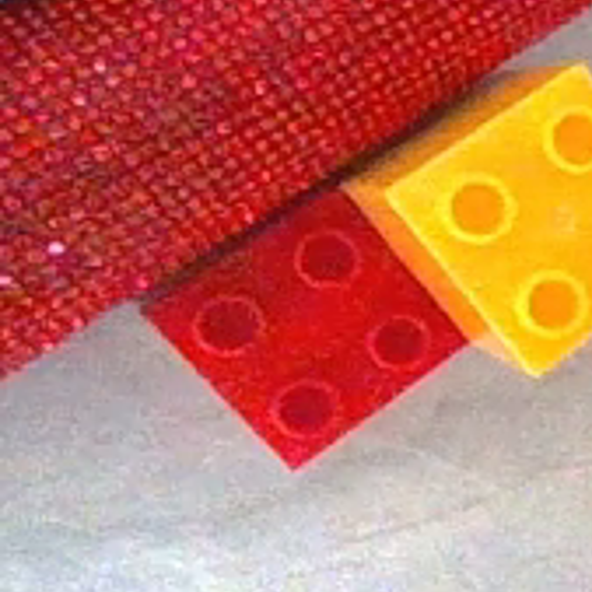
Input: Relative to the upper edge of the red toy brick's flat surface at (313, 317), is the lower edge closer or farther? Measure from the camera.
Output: farther
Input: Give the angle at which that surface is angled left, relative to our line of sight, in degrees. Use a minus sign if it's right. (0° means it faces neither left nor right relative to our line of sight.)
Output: -3
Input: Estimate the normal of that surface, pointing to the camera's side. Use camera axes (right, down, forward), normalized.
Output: x=0.05, y=0.14, z=-0.99
